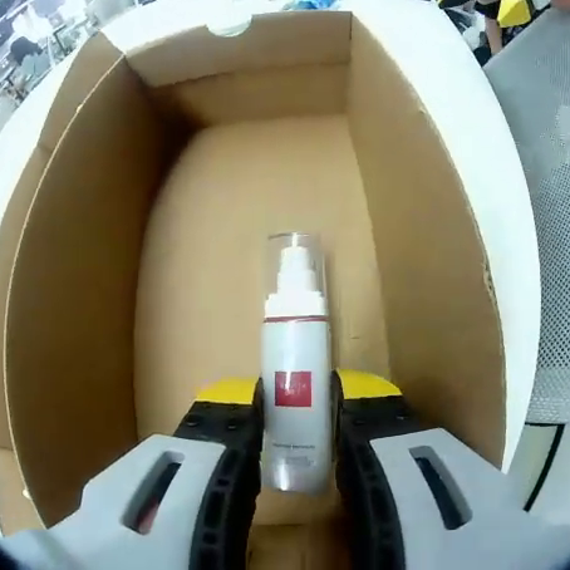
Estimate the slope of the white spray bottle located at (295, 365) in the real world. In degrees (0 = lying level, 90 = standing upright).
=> 8°
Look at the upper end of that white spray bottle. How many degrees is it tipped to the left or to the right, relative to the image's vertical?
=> 1° to the left
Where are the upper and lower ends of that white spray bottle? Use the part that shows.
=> (294, 233) and (296, 493)
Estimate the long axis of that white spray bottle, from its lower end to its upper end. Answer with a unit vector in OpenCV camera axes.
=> x=0.00, y=-0.92, z=0.38
